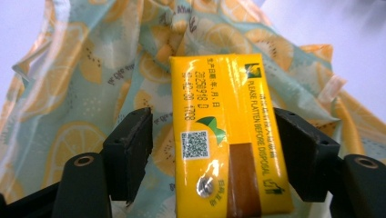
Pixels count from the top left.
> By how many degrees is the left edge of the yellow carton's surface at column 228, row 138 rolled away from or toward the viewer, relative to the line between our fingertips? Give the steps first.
Normal (right, down, forward): (0.06, -0.30, -0.95)
Line between the fingertips: (1.00, 0.00, 0.00)
Result: Toward the viewer by 3 degrees
